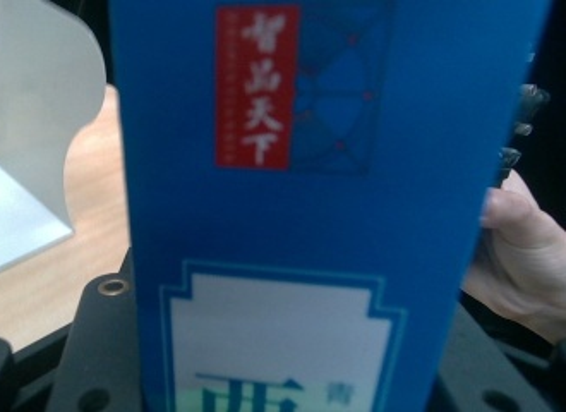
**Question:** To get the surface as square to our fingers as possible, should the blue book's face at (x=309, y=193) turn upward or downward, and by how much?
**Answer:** turn it up by 5 degrees

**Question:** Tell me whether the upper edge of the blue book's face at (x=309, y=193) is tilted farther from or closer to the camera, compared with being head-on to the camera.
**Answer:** closer

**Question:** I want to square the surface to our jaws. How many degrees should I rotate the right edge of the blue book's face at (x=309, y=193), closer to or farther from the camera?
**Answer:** turn it farther from the camera by 7 degrees

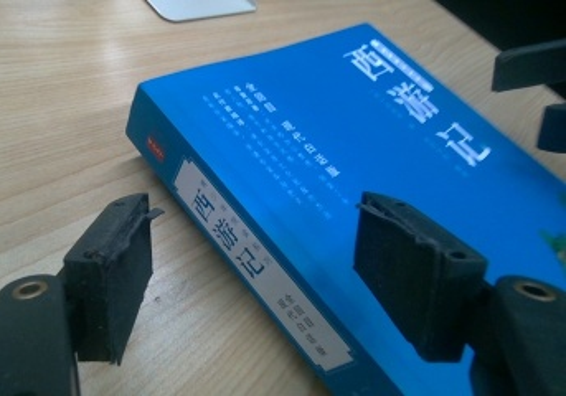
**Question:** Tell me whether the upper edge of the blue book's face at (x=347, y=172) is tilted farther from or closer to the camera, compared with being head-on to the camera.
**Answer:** farther

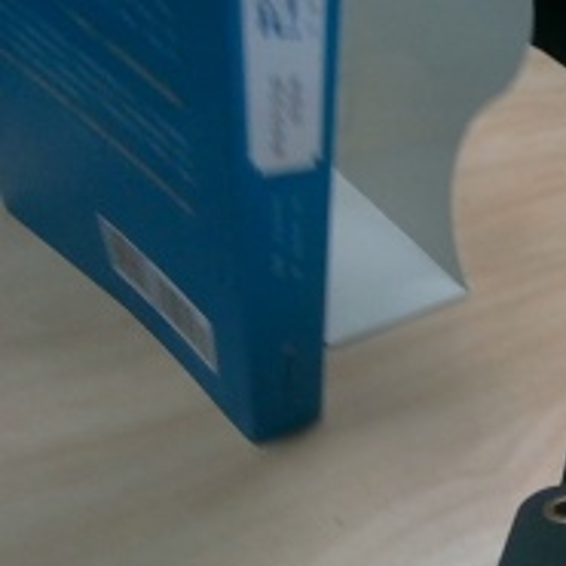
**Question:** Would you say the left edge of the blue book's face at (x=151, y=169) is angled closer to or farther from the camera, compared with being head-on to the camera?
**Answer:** farther

